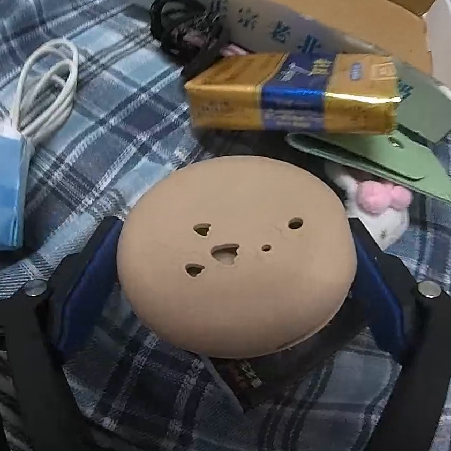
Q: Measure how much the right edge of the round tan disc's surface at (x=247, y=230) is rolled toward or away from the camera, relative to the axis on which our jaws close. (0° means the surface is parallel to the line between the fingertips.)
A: toward the camera by 4°
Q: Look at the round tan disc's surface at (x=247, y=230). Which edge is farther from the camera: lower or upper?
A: the upper edge
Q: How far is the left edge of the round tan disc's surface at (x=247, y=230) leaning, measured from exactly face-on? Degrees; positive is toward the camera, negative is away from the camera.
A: -1
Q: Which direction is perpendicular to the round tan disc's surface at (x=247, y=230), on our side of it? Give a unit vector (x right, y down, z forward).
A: [-0.07, -0.57, -0.82]
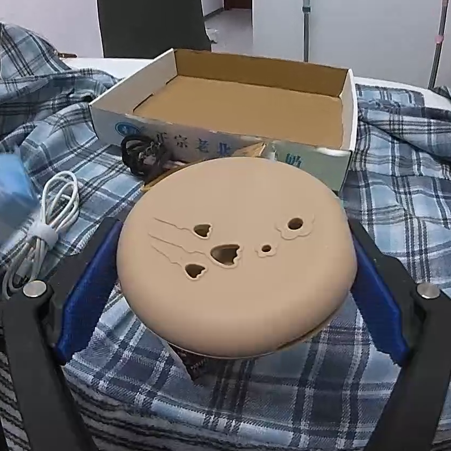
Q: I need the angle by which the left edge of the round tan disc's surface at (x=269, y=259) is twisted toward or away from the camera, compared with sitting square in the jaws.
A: away from the camera by 7°
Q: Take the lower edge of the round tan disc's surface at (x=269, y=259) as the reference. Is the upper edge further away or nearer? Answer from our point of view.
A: further away
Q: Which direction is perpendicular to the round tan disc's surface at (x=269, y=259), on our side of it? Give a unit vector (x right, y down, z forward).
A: [-0.12, -0.65, -0.75]
